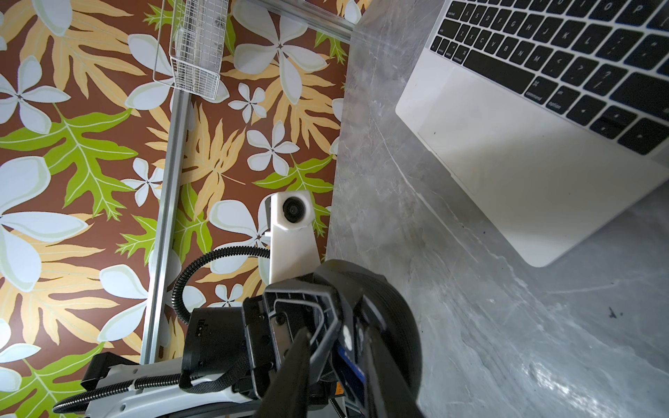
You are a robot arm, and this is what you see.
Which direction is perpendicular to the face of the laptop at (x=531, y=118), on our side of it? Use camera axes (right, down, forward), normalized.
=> [-0.93, -0.10, -0.35]
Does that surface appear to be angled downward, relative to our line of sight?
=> No.
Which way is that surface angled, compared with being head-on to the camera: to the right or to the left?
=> To the left.
